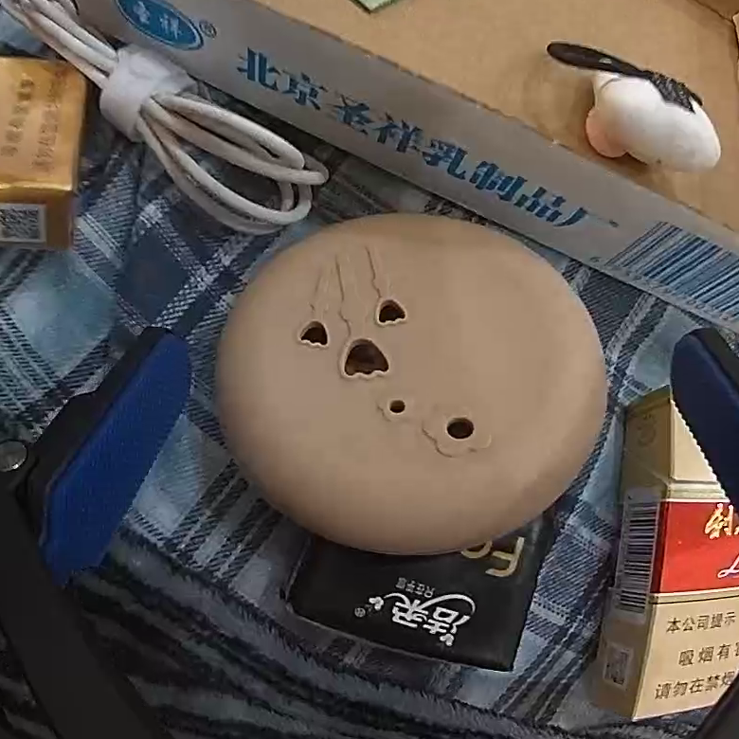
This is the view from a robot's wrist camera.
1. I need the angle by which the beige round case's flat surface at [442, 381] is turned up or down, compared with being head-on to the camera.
17° up
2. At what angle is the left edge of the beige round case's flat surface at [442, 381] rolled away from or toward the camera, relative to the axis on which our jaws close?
7° toward
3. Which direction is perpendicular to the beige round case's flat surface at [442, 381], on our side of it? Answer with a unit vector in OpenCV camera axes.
(0.03, -0.31, -0.95)
